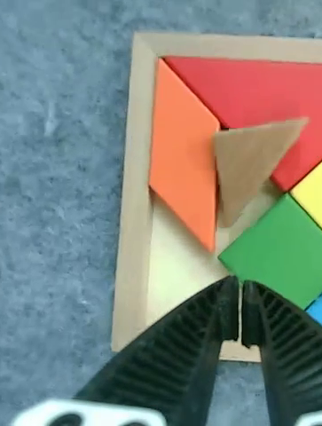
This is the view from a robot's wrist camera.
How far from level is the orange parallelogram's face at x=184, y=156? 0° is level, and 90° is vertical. 4 degrees.
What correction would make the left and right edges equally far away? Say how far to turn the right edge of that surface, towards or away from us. Turn it away from us by 16 degrees.
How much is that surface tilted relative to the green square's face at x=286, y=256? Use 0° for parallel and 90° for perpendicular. 2 degrees.
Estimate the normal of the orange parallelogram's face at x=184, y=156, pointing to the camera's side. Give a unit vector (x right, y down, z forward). (-0.33, -0.05, -0.94)
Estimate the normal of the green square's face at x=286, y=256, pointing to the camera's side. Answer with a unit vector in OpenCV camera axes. (-0.30, -0.04, -0.95)
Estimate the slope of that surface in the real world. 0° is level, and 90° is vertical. 2 degrees.
